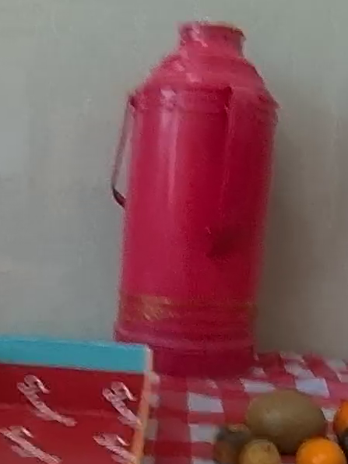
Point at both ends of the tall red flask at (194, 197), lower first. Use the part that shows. (185, 375) and (204, 22)
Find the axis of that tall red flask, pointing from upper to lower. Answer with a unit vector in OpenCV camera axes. x=-0.05, y=1.00, z=0.05
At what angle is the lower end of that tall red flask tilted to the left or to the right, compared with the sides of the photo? 3° to the left.
